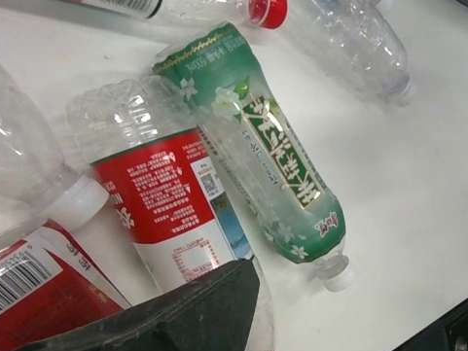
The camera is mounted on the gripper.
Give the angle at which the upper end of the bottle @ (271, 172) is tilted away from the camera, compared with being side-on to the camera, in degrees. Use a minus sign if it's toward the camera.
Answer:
-14
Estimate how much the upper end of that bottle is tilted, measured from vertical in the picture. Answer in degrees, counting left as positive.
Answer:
31
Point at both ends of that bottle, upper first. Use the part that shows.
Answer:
(192, 37) and (341, 290)
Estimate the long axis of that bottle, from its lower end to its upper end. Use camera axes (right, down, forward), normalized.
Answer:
(-0.50, -0.84, -0.18)
